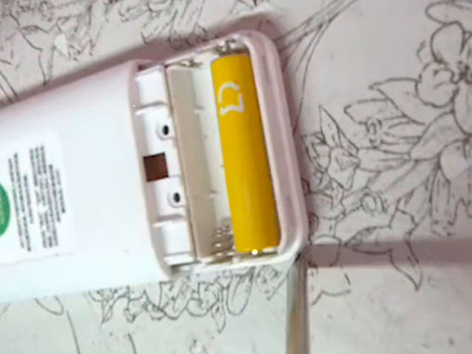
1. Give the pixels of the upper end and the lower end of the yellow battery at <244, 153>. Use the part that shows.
<228, 54> and <259, 252>
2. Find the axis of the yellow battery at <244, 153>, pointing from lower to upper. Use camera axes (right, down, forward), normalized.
x=-0.16, y=-0.98, z=0.07
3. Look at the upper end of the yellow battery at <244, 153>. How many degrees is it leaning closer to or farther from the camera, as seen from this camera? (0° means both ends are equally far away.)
6° farther
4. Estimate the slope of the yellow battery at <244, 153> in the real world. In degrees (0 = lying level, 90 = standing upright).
3°
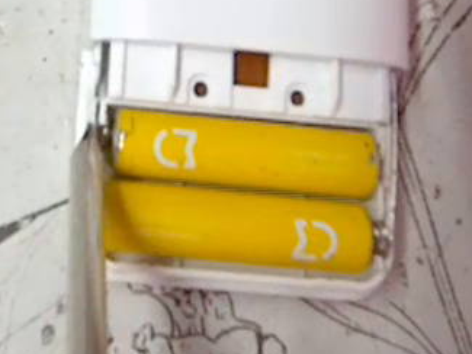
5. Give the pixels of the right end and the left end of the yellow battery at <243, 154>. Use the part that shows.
<380, 166> and <111, 143>
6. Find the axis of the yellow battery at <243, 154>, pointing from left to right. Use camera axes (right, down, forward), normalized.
x=0.98, y=0.06, z=0.21
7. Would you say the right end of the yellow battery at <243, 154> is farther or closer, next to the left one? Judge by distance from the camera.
farther
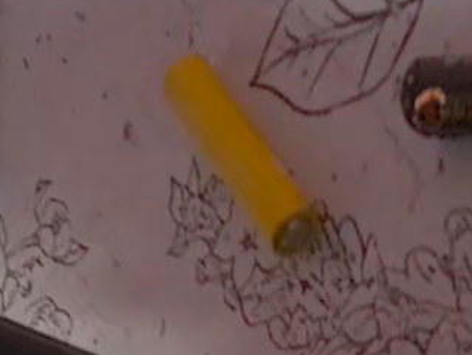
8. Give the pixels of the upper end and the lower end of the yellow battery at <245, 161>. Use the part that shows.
<175, 63> and <309, 251>
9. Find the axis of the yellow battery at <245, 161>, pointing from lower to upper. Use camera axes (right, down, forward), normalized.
x=-0.47, y=-0.58, z=0.67
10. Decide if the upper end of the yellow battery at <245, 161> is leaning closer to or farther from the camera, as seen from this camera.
farther
